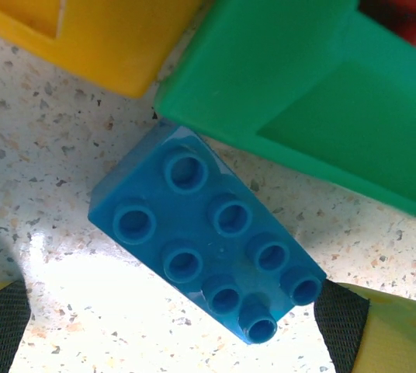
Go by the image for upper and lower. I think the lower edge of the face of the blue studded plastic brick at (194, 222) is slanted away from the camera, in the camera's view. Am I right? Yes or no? yes
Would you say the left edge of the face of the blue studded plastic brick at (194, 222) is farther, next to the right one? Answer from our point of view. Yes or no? no
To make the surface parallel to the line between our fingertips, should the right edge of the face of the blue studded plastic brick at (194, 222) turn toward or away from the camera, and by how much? turn it 12° toward the camera
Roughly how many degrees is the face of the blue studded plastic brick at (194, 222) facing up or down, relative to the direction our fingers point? 7° up
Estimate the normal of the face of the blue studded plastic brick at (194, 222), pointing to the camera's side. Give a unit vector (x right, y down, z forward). (0.31, 0.34, -0.89)
